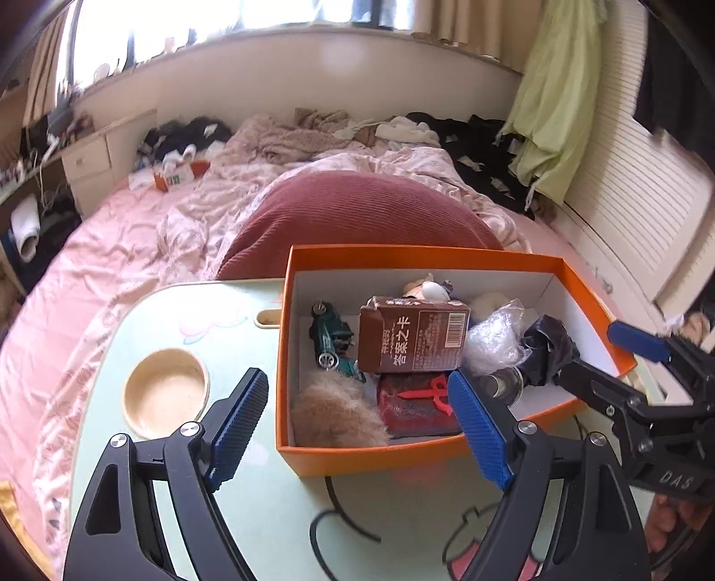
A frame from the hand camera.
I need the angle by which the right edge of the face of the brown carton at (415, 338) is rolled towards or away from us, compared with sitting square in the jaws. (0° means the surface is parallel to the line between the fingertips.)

away from us by 1 degree

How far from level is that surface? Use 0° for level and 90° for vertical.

55 degrees

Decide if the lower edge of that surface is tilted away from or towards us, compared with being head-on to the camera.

away from us

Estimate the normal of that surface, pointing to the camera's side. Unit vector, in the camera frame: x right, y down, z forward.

[0.04, 0.11, -0.99]

